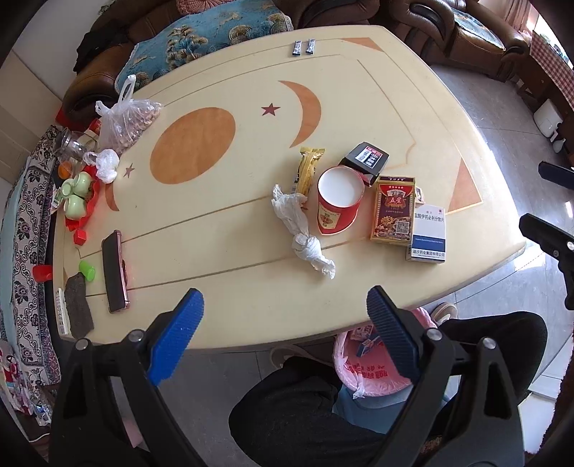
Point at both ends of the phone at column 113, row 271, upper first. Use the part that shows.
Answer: column 110, row 230 and column 120, row 311
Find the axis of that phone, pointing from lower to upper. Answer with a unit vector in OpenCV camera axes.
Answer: x=-0.35, y=-0.90, z=0.27
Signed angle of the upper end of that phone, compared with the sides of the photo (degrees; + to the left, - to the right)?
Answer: 7
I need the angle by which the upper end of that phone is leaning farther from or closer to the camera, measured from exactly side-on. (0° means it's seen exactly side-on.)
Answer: farther from the camera by 17 degrees
